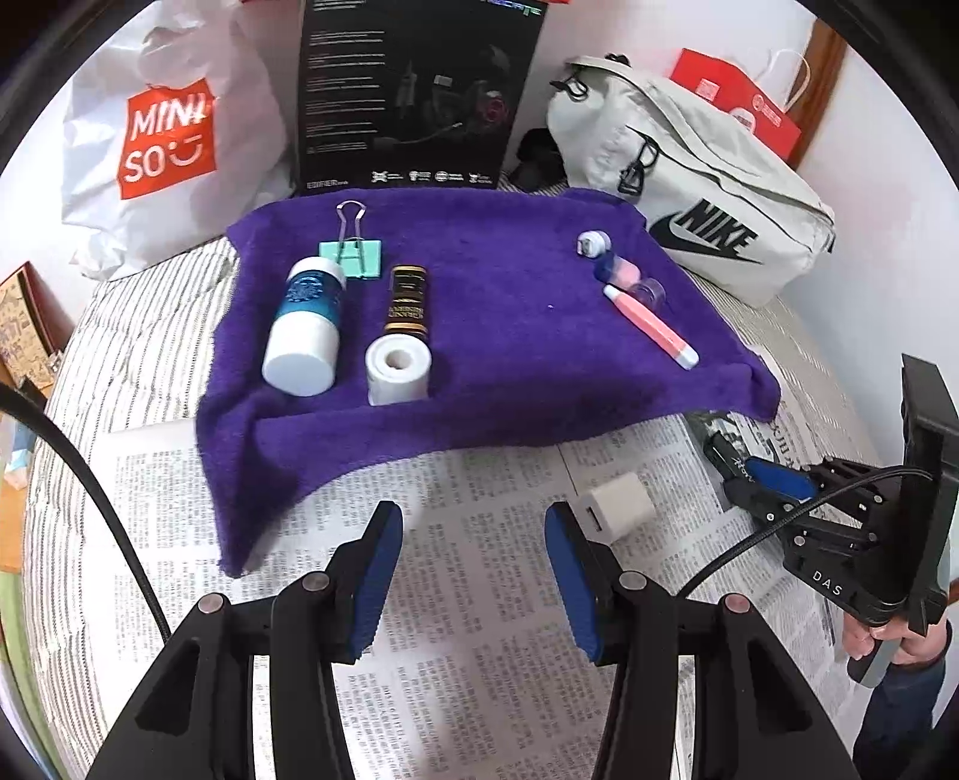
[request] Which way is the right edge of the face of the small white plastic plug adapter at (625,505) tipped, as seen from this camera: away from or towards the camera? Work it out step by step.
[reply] Normal (right, down, forward): (0.16, -0.57, -0.81)
Result: away
